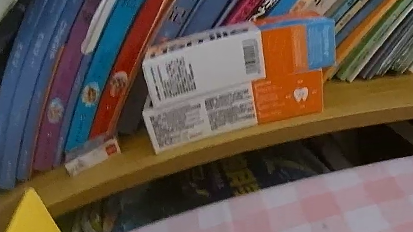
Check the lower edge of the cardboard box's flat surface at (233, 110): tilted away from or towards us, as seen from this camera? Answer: away from us
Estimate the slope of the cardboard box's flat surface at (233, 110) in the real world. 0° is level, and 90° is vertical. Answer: 89°
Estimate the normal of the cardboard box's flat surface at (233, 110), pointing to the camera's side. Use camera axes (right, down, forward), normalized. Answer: x=0.04, y=0.39, z=-0.92
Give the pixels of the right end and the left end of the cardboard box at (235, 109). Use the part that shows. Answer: (324, 90) and (148, 135)
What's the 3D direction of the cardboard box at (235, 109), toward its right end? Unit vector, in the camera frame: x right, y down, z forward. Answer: x=0.97, y=-0.25, z=-0.06
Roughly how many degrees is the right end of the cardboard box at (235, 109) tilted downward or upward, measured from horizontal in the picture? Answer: 15° upward
